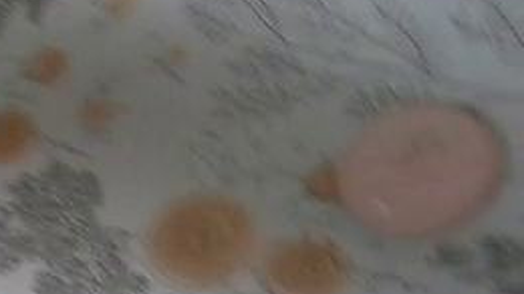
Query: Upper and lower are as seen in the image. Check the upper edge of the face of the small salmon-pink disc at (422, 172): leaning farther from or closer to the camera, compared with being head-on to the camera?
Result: Farther from the camera.
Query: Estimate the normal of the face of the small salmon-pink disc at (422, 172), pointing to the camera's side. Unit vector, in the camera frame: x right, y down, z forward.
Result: (-0.01, -0.47, -0.88)
